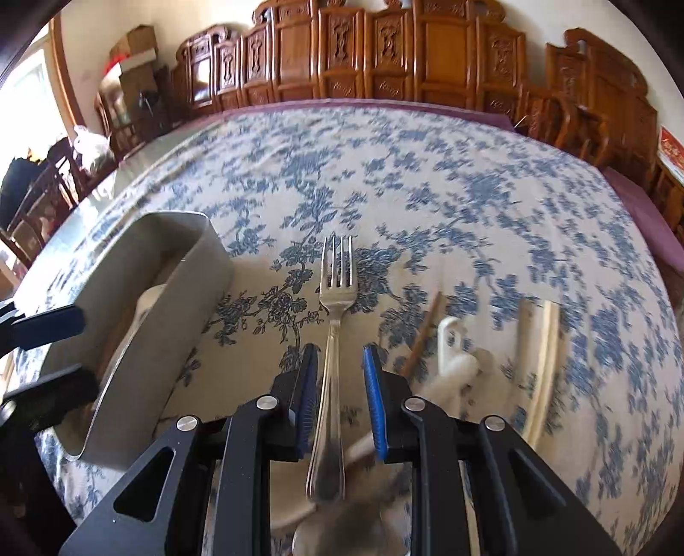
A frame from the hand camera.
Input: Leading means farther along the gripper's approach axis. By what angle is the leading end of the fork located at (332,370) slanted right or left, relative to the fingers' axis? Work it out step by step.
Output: Ends: upper (343,235); lower (322,503)
Axis, lower to upper (right, down, forward): [0.06, -0.76, 0.65]
Fingers: [-0.01, -0.22, 0.98]
Result: Right by 4 deg.
